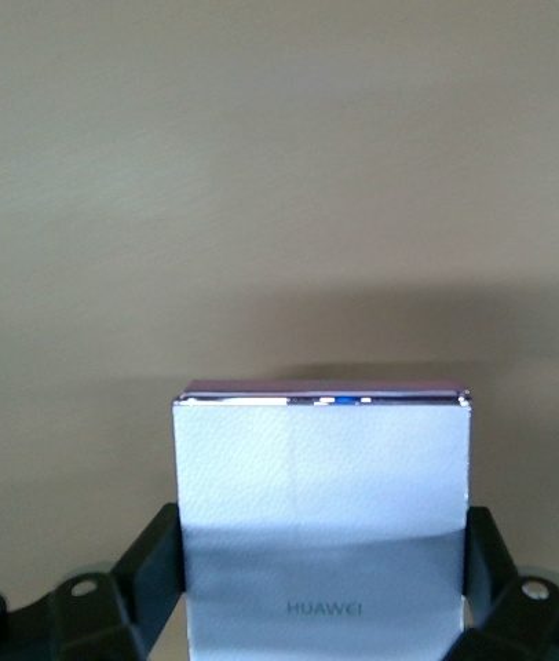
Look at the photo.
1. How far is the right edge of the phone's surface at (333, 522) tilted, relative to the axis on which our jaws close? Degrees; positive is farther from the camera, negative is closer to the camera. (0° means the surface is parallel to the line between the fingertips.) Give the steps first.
Normal (right, down, forward): (-0.16, 0.14, -0.98)
Line between the fingertips: (0.99, -0.01, -0.15)
Result: 0
